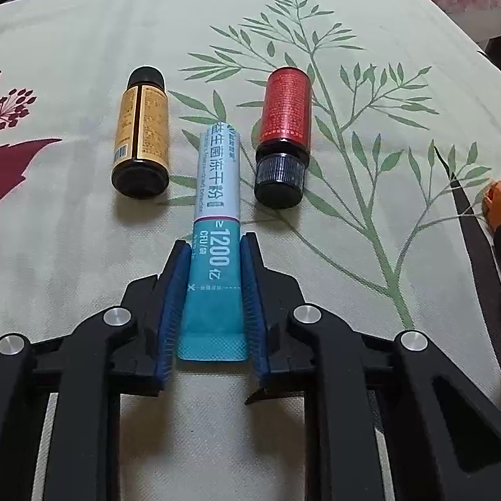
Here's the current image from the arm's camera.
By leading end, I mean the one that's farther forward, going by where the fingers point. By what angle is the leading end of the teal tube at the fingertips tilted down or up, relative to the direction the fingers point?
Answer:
Up by 37°
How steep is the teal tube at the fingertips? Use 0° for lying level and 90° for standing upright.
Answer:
2°
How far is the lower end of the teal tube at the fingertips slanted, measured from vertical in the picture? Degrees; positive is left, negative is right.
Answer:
3
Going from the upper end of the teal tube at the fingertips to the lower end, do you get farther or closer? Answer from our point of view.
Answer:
Closer
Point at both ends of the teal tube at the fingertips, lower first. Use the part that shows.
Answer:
<210, 361> and <223, 123>
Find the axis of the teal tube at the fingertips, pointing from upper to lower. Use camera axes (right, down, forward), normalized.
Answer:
[0.00, 0.92, -0.40]
